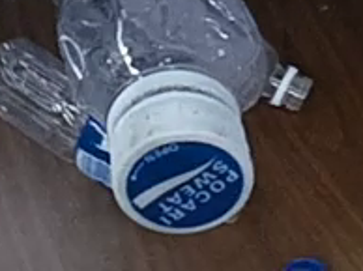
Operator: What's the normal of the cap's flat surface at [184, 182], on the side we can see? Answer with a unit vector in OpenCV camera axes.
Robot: [0.11, 0.54, -0.84]
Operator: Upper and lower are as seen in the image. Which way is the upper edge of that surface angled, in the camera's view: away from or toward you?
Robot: Toward
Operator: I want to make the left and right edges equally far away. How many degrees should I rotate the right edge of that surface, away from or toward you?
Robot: Turn it 8 degrees toward me
